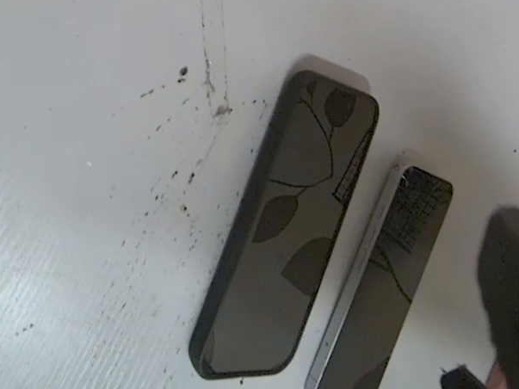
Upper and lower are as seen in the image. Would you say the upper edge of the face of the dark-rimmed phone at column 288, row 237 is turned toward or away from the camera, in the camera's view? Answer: Toward.
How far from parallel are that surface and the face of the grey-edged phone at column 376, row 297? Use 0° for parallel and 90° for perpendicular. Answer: 2 degrees.
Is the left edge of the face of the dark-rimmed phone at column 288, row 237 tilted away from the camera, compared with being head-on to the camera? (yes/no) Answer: No.
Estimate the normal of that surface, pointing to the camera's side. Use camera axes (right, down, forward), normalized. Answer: x=0.63, y=0.45, z=-0.63
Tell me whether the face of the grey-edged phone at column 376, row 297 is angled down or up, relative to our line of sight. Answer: Down.
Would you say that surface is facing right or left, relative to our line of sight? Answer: Right.
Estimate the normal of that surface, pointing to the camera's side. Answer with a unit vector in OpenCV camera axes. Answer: x=0.60, y=0.46, z=-0.65
